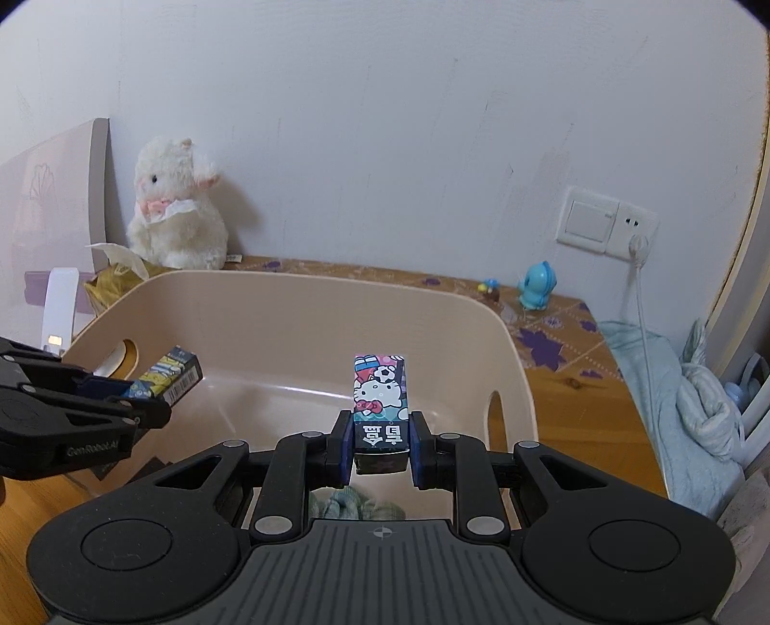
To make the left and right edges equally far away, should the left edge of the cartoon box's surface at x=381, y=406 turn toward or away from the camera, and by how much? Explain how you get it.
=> Normal (right, down, forward): x=-0.01, y=-0.73, z=-0.68
Result: turn it 1 deg toward the camera
